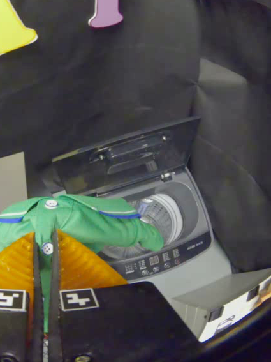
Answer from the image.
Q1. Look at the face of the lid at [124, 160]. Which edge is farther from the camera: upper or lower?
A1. Lower

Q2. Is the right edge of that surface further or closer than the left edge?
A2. Further

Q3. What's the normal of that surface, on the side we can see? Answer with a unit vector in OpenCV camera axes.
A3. x=0.37, y=0.78, z=-0.50

